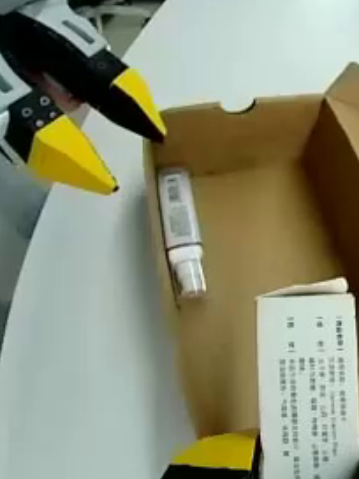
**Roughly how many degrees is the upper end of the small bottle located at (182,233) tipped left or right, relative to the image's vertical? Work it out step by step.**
Ends: upper (173,168); lower (193,297)
Result: left by 9 degrees

